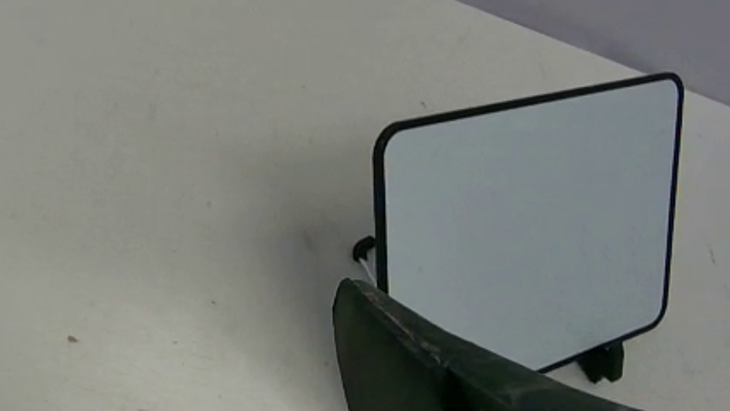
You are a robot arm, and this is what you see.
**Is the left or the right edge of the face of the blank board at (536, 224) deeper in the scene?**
Right

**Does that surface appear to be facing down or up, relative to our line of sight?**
Down

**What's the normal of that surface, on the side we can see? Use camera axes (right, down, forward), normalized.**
x=0.62, y=0.17, z=-0.77

